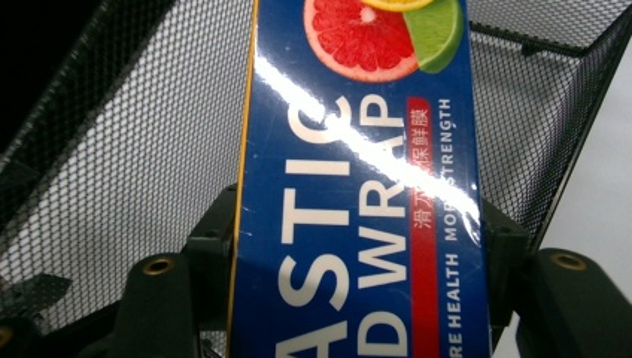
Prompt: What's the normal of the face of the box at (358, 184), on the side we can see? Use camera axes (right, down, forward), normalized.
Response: [-0.02, -0.21, -0.98]

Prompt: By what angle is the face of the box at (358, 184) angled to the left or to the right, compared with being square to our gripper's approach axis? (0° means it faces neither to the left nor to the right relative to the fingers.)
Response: 2 degrees left

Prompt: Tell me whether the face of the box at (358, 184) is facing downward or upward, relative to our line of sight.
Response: up

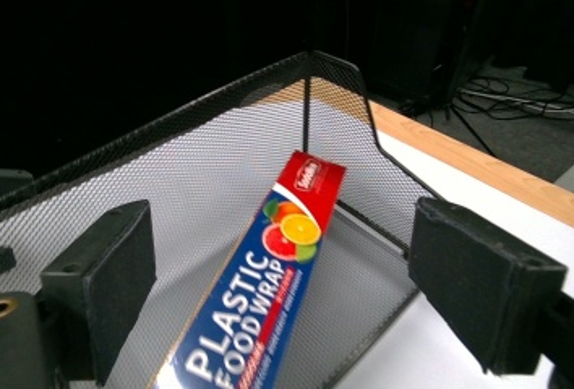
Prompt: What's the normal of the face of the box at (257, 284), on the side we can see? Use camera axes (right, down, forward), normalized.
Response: [0.23, -0.77, -0.60]

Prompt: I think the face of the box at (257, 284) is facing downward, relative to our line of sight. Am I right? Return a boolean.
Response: false

